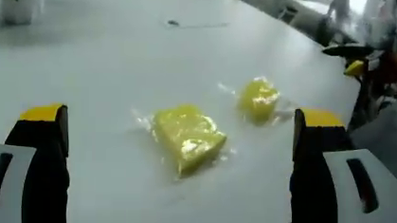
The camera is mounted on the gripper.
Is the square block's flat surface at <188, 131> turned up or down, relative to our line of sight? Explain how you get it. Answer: Normal (right, down, forward): [0.30, -0.62, -0.72]
Result: Up
